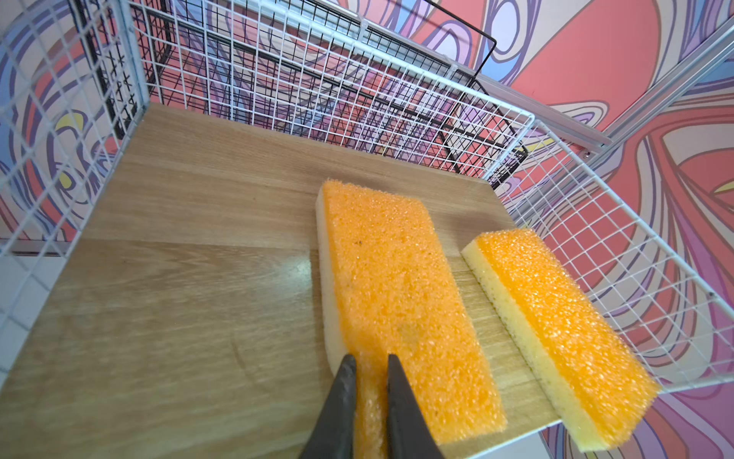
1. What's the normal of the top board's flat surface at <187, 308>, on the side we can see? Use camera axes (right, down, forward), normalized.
x=0.38, y=-0.61, z=-0.69
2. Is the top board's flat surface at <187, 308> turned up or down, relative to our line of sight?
Up.
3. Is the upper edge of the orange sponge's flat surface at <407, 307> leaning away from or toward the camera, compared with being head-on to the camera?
Away.
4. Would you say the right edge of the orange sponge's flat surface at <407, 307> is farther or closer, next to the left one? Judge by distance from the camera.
Farther.
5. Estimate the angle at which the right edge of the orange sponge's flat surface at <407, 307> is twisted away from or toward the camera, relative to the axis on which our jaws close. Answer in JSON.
{"direction": "away", "degrees": 25}
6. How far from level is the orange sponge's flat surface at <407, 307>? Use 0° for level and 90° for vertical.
3°.
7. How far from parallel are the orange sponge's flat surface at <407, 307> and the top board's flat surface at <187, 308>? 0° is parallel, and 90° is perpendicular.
3°.
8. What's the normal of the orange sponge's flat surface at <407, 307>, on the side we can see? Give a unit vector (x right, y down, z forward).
x=0.43, y=-0.60, z=-0.68
